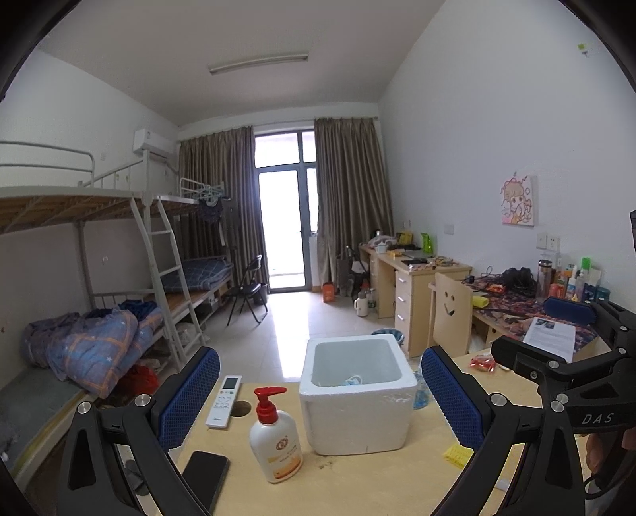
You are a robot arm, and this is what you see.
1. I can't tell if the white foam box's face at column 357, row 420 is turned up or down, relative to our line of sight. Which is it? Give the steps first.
Normal (right, down, forward): [-0.03, 0.16, -0.99]
Result: Down.
